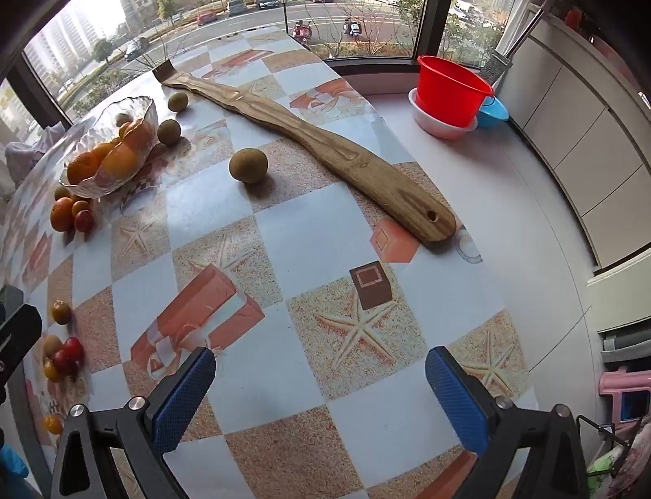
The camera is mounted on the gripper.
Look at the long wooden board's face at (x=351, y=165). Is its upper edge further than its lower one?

Yes.

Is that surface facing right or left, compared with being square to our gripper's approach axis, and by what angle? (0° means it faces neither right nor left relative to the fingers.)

2° left.

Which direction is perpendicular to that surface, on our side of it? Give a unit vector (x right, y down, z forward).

(-0.01, -0.39, -0.92)

